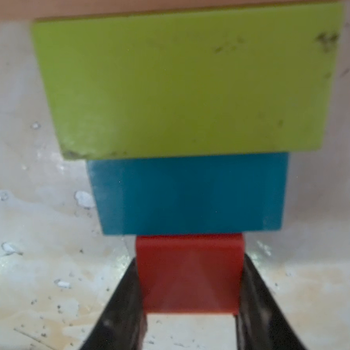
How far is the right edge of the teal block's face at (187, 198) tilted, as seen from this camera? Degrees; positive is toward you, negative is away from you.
2
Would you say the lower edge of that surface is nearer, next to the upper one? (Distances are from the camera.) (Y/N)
N
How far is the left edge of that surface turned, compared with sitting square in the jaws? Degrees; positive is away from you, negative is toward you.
1
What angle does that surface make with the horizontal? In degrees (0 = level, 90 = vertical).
1°.
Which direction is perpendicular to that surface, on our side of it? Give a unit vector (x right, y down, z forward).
(-0.08, 0.56, -0.83)
